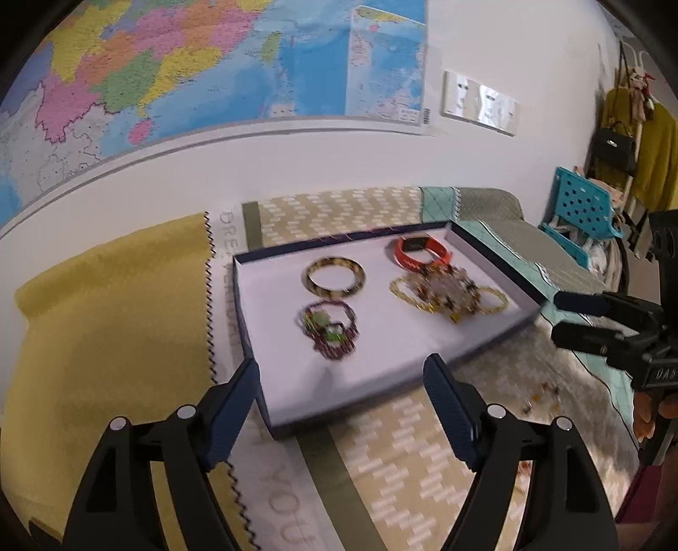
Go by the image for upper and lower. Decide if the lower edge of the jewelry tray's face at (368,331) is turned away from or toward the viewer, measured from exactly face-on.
toward the viewer
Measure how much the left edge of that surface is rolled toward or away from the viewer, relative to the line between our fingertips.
toward the viewer by 2°
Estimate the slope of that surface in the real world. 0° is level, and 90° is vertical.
1°
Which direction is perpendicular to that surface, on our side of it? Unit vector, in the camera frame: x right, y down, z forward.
x=0.05, y=-0.78, z=-0.63
